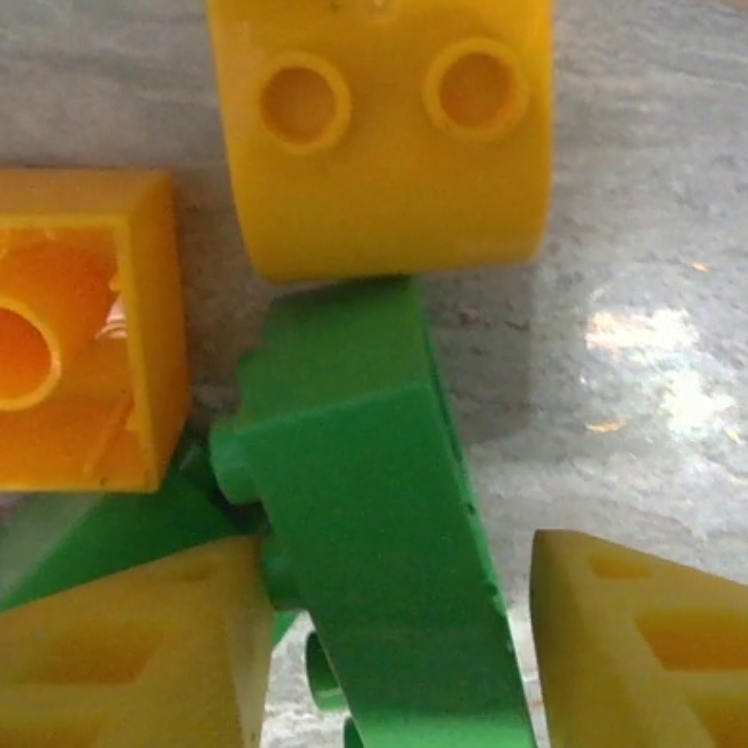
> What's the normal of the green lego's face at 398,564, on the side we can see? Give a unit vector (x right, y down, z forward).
x=-0.02, y=0.51, z=-0.86
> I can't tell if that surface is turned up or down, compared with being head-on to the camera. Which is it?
Down.
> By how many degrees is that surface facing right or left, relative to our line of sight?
0°.
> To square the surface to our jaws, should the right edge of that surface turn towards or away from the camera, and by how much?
0°.
